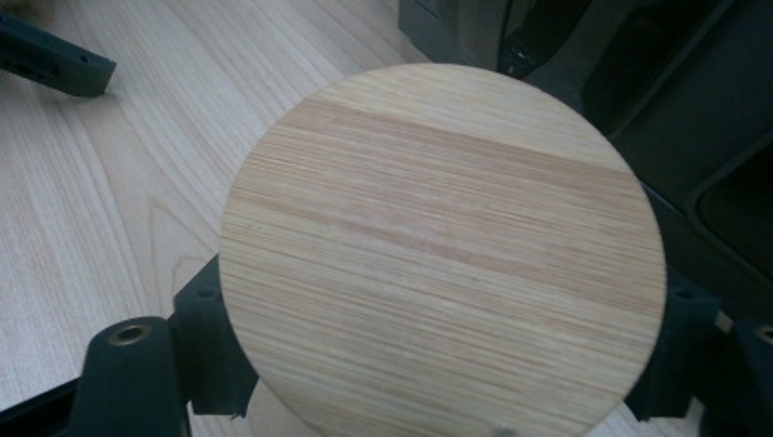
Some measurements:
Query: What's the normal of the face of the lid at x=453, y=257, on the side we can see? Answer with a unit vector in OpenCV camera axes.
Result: (-0.03, -0.29, -0.96)
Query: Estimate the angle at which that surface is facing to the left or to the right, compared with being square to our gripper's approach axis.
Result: to the left by 3°
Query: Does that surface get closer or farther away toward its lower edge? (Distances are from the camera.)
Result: closer
